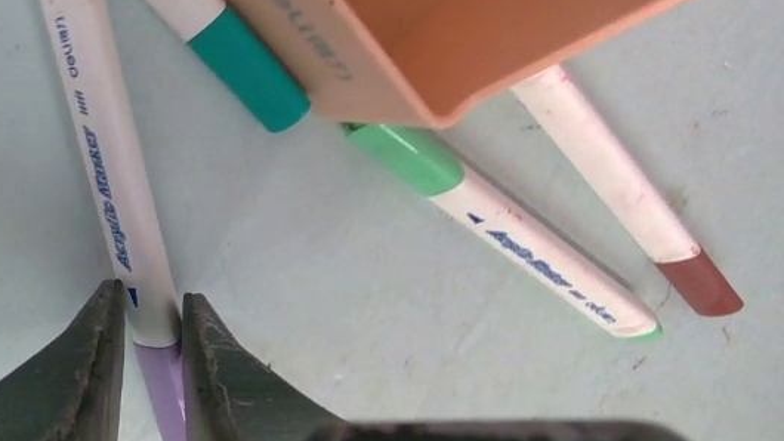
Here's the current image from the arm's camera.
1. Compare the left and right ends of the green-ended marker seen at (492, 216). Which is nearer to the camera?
left
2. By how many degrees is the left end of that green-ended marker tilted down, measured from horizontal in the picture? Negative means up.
-37
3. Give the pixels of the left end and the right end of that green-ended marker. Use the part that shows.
(356, 113) and (654, 340)
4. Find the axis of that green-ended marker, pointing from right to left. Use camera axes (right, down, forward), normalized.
(-0.66, -0.49, -0.57)
